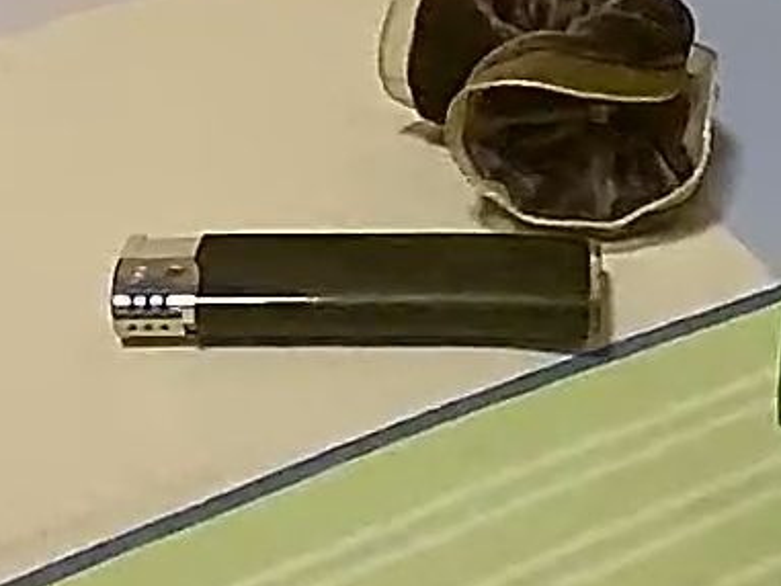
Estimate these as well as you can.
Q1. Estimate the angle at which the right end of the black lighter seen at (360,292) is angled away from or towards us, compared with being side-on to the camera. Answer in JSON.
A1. {"direction": "towards", "degrees": 5}

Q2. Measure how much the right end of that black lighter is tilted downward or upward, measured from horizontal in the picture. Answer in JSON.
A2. {"direction": "none", "degrees": 0}

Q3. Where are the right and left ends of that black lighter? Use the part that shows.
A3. (610,294) and (109,296)

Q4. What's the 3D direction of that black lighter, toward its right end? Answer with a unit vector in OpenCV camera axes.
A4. (1.00, 0.00, -0.07)

